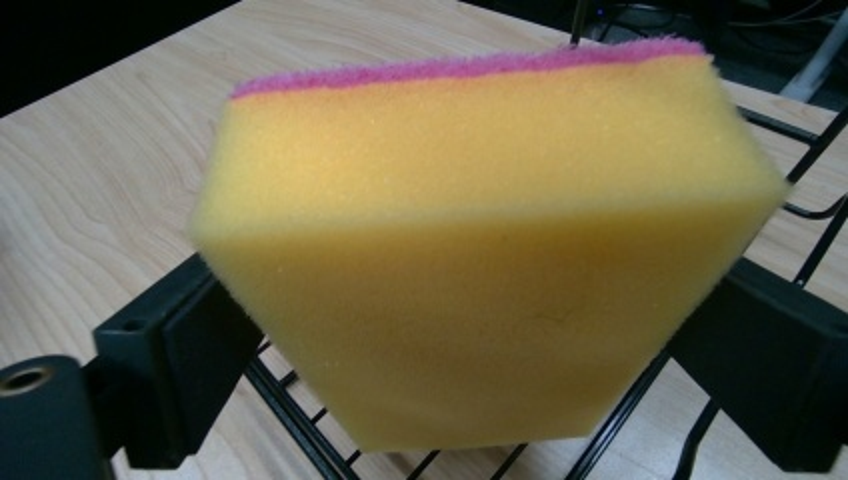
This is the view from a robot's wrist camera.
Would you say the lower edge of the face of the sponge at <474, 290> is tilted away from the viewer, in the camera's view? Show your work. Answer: Normal (right, down, forward): (0.03, 0.77, -0.63)
Result: Yes
